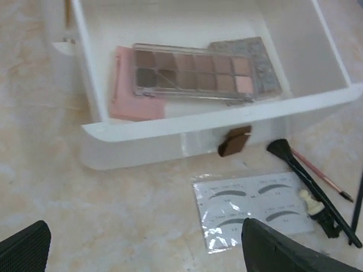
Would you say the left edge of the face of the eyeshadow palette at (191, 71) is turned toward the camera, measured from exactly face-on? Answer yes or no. Yes
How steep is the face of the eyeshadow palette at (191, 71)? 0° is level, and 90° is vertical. 2 deg
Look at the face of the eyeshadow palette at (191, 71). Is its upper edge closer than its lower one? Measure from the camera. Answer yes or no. No
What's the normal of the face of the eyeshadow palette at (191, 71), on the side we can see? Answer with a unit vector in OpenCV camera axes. [0.32, -0.38, -0.87]
